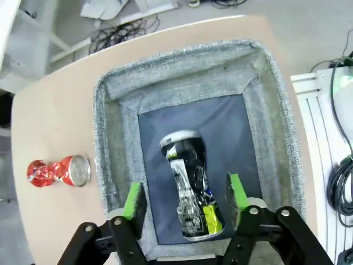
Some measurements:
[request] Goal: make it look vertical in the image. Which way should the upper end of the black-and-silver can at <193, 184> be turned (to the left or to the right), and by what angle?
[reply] Turn it 11 degrees right.
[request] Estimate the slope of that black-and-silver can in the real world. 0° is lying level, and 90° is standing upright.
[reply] 0 degrees.
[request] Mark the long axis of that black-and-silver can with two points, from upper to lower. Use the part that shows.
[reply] <182, 130> and <204, 239>
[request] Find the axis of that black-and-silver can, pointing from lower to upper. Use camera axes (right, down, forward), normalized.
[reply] x=-0.19, y=-0.96, z=0.20
